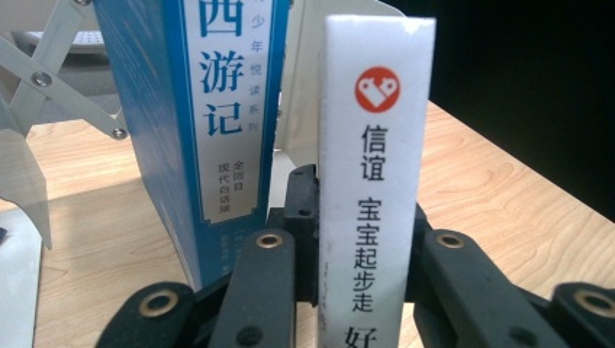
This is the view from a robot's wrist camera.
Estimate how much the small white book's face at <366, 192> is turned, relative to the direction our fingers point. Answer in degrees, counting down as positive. 3
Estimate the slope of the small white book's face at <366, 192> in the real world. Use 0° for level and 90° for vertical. 70 degrees
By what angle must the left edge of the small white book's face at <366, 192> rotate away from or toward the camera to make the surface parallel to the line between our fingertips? Turn it toward the camera by 3 degrees
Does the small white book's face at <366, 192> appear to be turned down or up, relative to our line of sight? Down
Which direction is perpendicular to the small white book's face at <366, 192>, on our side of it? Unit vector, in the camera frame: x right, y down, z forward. [-0.06, 0.35, -0.93]
